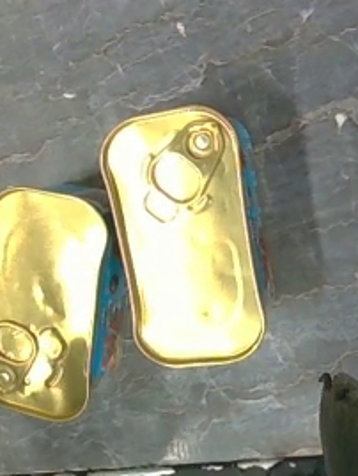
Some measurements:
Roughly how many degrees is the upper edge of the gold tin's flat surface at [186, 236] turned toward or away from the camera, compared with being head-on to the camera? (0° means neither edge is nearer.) Toward by 8 degrees.
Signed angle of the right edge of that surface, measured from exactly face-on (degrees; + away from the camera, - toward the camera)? -15
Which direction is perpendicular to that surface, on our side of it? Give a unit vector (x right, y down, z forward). x=-0.27, y=0.14, z=-0.95
